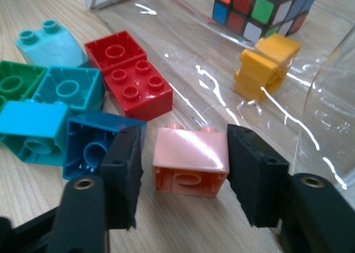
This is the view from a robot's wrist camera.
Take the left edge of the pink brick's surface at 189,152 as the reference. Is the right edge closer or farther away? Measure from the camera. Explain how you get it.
Normal (right, down, forward): x=0.09, y=-0.64, z=-0.76
Result: farther away

